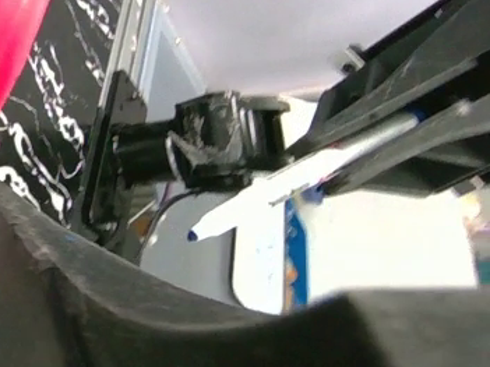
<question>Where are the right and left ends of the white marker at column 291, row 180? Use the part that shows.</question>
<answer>column 415, row 116 and column 186, row 236</answer>
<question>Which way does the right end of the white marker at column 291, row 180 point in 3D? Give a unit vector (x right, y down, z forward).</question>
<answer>[0.65, -0.39, 0.65]</answer>
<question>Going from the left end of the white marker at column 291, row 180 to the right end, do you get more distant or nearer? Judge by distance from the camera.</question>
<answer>More distant.</answer>
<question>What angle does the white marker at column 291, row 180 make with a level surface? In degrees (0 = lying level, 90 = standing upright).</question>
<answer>31 degrees.</answer>
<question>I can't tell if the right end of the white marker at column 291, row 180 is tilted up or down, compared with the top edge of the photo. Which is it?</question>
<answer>Up.</answer>
